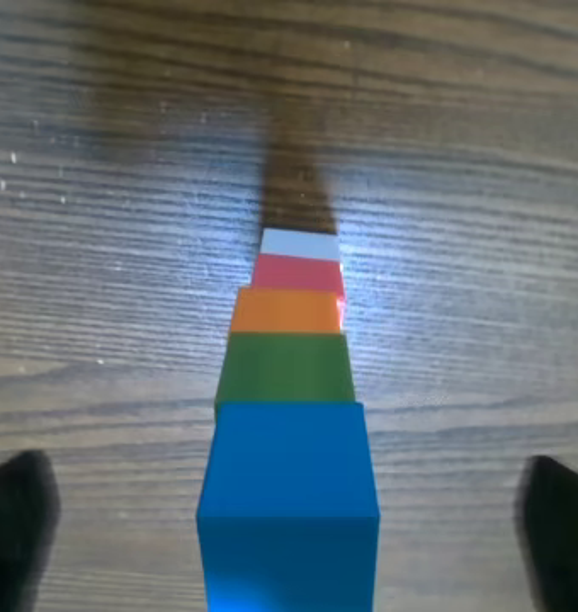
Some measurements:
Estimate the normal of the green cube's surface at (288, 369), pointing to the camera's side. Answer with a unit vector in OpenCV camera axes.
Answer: [0.00, -0.78, -0.62]
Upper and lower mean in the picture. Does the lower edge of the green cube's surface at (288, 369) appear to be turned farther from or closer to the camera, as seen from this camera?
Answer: closer
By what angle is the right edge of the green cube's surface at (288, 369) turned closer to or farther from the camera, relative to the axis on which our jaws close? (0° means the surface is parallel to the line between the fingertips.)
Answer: closer by 1 deg
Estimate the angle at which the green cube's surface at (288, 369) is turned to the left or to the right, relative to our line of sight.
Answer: 0 deg
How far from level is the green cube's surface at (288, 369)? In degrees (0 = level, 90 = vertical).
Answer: 77 deg
